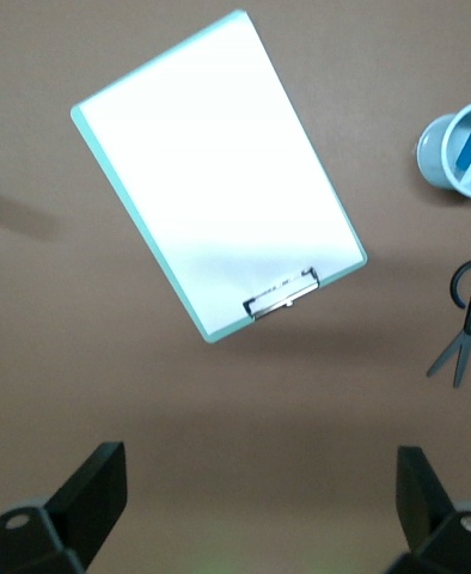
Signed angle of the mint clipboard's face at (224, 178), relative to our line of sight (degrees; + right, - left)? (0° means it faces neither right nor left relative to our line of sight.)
-9
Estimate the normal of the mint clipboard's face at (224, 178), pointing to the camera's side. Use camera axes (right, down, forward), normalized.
[-0.13, 0.22, -0.97]
